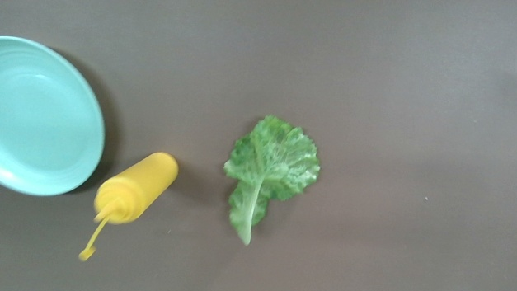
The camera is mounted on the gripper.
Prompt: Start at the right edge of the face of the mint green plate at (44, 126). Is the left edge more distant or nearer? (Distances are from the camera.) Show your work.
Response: Normal (right, down, forward): [-0.07, 0.18, -0.98]
Result: More distant.

